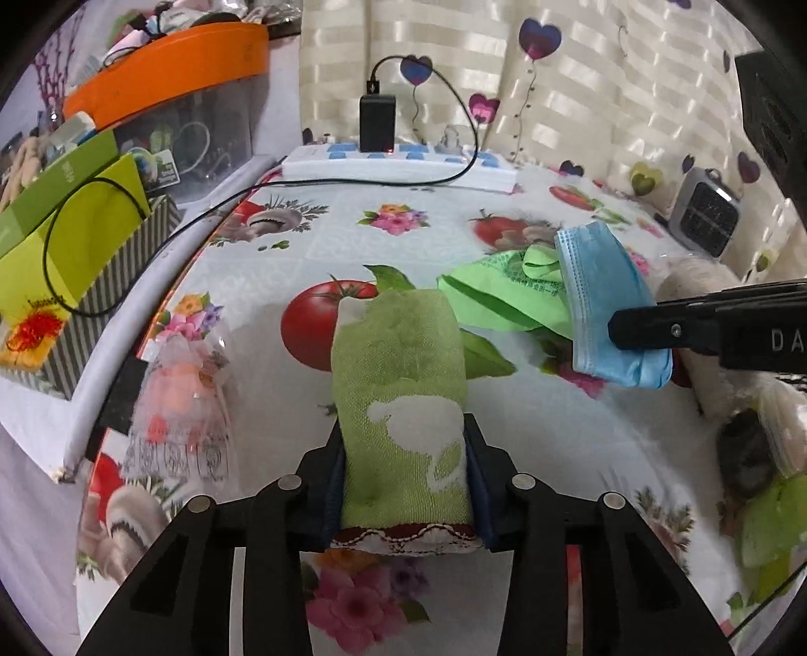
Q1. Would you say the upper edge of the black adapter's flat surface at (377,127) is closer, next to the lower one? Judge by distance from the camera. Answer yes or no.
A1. yes

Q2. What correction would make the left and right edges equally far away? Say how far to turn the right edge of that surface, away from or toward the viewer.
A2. turn it toward the viewer by 1°

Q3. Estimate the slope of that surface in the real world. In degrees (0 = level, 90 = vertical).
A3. 89°

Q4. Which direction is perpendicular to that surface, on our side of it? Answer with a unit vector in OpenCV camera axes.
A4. [0.08, 0.77, -0.63]

